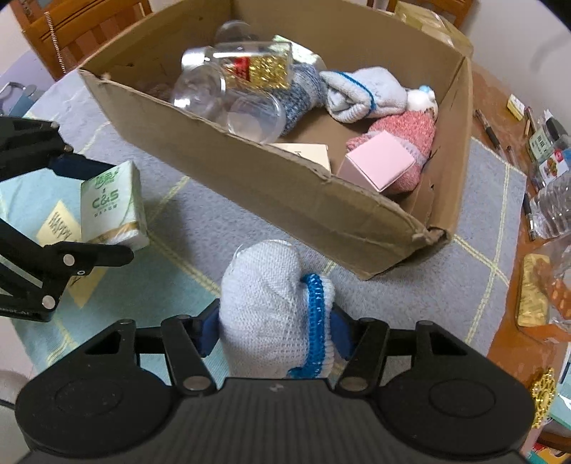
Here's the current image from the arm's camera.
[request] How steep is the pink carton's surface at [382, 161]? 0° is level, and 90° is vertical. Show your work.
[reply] Normal (right, down, forward): x=0.04, y=-0.31, z=-0.95
Up: x=0.03, y=-0.33, z=-0.94
Result: 2°.
